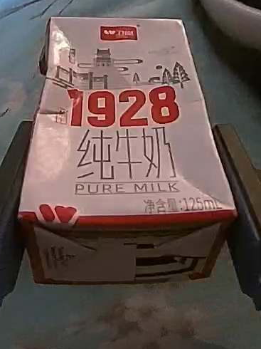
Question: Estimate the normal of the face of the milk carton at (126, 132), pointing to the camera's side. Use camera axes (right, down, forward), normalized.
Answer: [0.03, -0.61, -0.79]

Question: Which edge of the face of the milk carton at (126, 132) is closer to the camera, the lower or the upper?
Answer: The lower edge

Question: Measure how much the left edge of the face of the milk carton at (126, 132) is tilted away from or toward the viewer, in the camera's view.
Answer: 1° toward the viewer

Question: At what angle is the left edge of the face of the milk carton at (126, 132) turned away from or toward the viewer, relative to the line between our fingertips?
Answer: 0°

